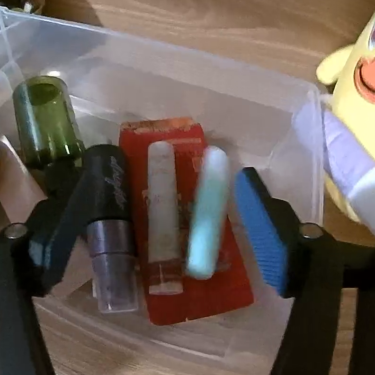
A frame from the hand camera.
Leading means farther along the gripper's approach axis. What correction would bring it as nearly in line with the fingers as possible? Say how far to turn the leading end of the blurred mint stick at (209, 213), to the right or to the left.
turn it to the left by 14 degrees
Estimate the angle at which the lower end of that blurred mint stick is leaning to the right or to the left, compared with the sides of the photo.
to the left by 9 degrees
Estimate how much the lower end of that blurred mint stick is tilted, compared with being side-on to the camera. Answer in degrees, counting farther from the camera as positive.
-34
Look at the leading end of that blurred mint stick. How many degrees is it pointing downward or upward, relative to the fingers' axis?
upward by 23 degrees
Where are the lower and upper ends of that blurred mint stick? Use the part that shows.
(197, 279) and (218, 146)
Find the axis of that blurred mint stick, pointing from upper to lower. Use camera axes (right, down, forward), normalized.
[-0.16, 0.79, -0.59]
